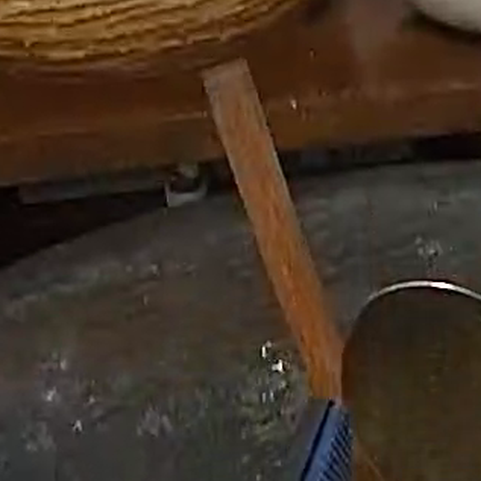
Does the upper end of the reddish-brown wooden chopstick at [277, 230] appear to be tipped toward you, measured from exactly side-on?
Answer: Yes.
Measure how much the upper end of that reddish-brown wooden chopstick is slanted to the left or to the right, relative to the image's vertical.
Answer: Left by 20 degrees.
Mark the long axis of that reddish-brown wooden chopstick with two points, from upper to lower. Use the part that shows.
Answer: [220, 64] and [339, 395]
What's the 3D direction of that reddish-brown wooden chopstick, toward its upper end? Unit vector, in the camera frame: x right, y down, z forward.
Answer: (-0.34, -0.92, -0.18)
